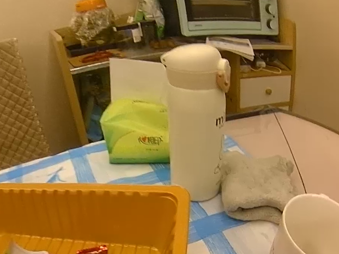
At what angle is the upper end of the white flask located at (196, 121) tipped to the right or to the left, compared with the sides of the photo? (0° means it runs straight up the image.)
1° right
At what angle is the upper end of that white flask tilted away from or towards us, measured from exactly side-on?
28° towards
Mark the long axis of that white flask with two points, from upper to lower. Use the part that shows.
(194, 43) and (191, 201)
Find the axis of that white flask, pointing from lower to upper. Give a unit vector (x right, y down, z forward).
[0.00, -0.89, -0.45]
